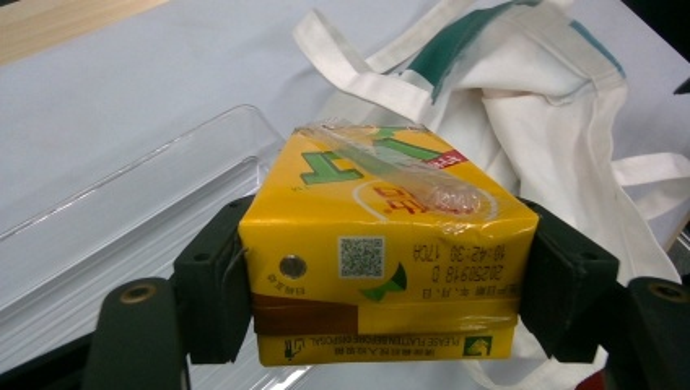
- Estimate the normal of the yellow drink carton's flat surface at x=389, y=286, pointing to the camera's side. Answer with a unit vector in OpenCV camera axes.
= [-0.01, 0.41, -0.91]
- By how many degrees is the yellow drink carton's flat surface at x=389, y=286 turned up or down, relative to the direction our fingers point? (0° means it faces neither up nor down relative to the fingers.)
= Down by 7 degrees
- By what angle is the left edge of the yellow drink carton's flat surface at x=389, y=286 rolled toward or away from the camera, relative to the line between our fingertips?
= Away from the camera by 1 degree
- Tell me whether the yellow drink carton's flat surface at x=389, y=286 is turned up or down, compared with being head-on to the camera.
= Down
